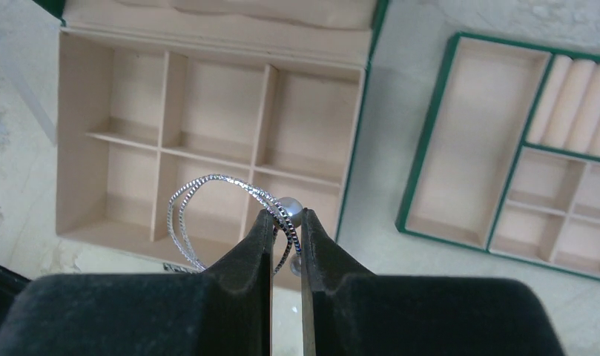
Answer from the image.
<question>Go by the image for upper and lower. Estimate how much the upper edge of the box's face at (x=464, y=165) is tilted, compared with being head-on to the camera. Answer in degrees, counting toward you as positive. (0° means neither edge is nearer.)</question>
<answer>7</answer>
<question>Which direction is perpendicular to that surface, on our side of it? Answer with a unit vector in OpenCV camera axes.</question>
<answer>[-0.13, 0.15, -0.98]</answer>
